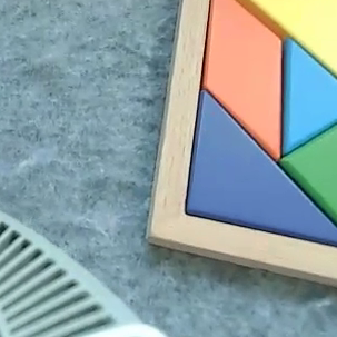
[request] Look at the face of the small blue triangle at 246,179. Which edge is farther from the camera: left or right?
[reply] The right edge.
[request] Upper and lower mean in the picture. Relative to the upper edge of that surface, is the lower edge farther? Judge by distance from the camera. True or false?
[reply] False.
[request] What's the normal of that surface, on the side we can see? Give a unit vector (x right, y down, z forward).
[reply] [0.19, -0.38, -0.91]
